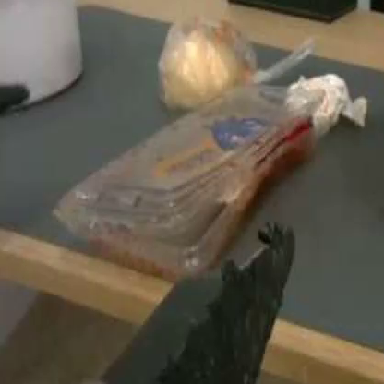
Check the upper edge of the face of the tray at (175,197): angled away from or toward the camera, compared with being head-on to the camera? Away from the camera.
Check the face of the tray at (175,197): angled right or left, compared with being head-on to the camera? Left.
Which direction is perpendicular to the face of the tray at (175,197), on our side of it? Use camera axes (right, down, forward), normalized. (-0.22, -0.76, -0.61)
